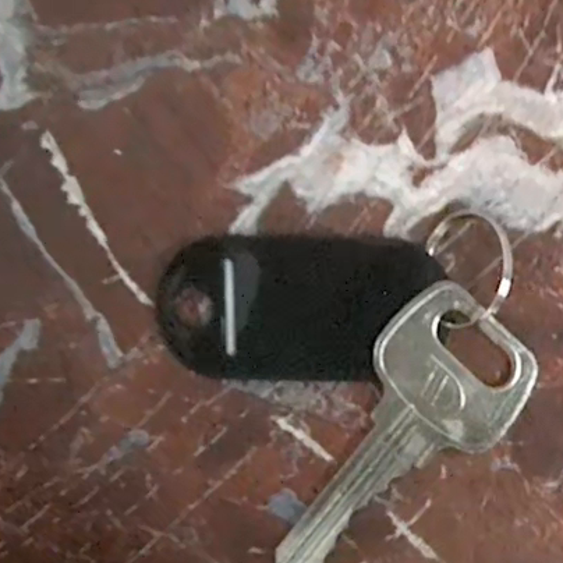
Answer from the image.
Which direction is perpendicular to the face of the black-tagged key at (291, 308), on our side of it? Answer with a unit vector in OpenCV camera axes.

x=-0.26, y=-0.12, z=-0.96

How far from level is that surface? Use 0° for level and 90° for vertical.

1 degree.

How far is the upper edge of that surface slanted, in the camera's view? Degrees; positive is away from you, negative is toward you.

6

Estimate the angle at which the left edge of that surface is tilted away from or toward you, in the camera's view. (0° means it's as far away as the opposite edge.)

Away by 14 degrees.

